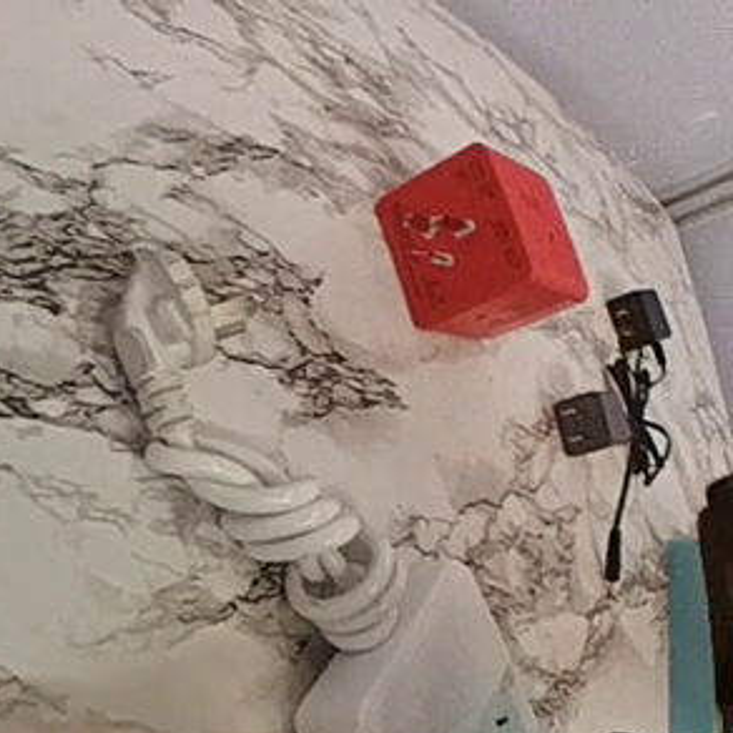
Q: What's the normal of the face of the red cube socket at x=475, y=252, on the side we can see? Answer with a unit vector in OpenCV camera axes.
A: [-0.59, -0.01, -0.81]
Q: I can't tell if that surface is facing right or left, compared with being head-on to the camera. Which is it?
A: left
